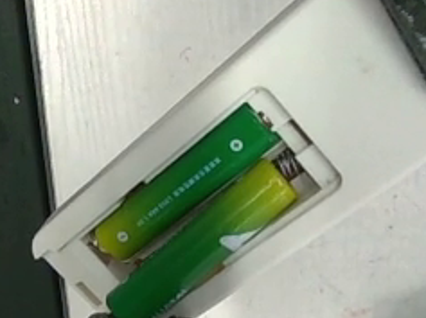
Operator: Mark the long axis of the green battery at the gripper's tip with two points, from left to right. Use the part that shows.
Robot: (100,250) and (265,121)
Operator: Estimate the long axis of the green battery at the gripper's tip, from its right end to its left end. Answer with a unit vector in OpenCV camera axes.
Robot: (-0.74, 0.58, 0.34)
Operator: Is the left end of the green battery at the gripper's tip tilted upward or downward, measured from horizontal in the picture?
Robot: downward
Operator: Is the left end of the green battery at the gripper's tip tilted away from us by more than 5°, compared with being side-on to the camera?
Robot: yes
